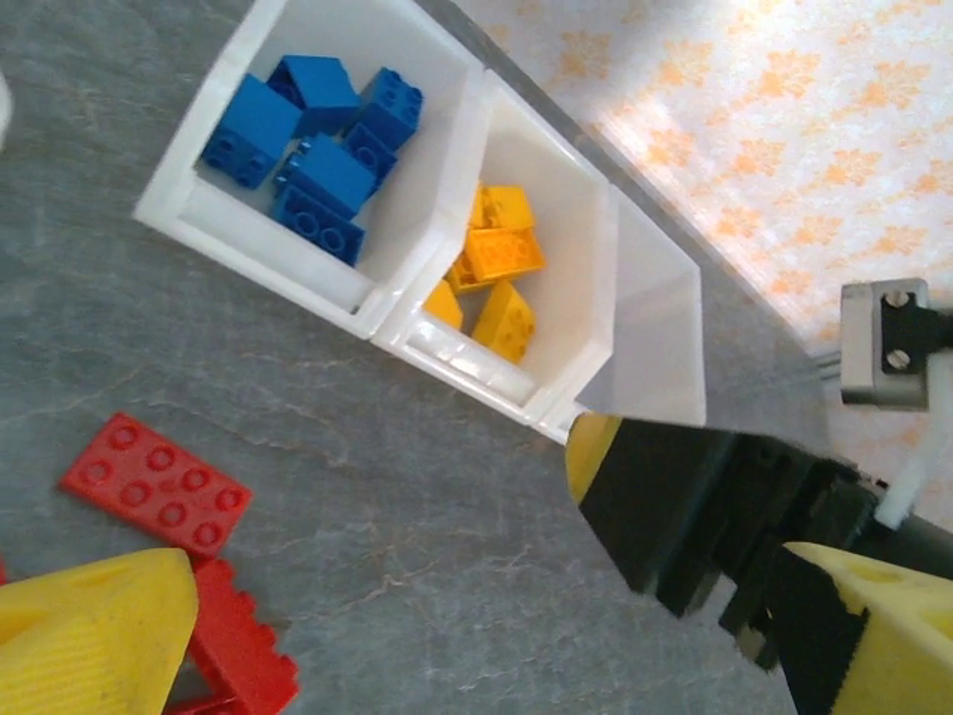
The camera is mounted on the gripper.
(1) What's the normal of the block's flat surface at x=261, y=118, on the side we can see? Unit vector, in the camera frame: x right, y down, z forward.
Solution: (0.64, -0.27, -0.72)
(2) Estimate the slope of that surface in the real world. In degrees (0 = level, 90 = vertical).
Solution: 2 deg
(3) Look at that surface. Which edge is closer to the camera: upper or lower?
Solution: the lower edge
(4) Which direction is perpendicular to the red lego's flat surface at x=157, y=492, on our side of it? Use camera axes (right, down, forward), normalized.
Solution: (0.64, -0.29, -0.71)
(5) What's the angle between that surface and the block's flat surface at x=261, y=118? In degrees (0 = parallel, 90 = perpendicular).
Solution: 1 deg
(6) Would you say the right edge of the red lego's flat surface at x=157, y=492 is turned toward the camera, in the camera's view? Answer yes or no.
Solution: no
